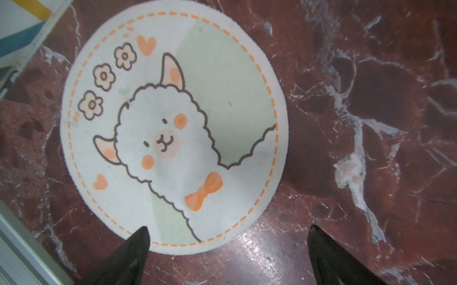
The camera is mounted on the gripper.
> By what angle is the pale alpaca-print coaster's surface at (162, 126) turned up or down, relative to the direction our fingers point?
19° up
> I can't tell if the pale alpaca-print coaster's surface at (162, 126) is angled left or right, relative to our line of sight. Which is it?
left
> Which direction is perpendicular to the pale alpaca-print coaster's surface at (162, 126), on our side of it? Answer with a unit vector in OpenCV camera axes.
(-0.10, 0.14, -0.99)
